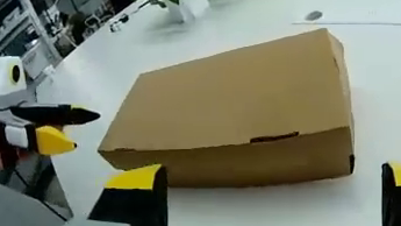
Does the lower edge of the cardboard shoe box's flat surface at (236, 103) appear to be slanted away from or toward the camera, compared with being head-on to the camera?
toward the camera
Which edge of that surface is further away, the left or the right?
the left edge
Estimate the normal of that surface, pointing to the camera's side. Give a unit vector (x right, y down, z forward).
[-0.48, -0.64, -0.60]
